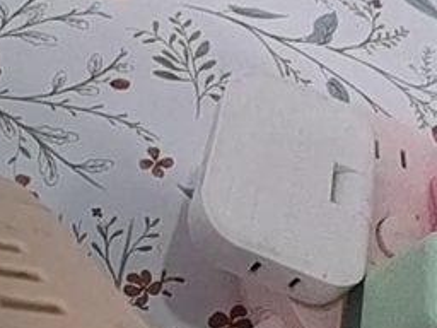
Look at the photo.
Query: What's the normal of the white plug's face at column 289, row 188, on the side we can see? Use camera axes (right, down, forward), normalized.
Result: (0.25, -0.52, -0.82)
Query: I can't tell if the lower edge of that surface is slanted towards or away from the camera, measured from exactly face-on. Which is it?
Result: Towards the camera
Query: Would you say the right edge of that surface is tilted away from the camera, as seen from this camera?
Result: Yes
